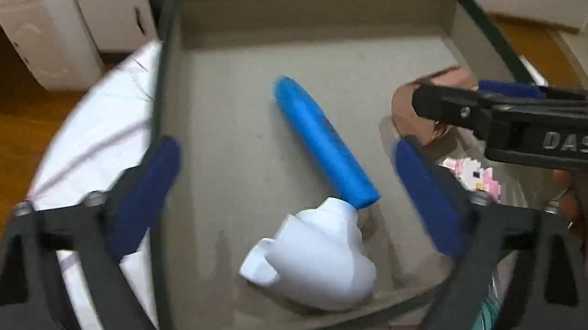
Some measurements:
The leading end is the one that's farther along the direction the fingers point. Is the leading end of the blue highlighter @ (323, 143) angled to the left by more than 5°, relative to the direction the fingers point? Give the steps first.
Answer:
Ends: upper (280, 77); lower (367, 207)
Axis, lower to upper (right, down, forward): x=-0.46, y=-0.80, z=0.38
Fingers: x=-0.04, y=-0.60, z=0.80
Result: Yes
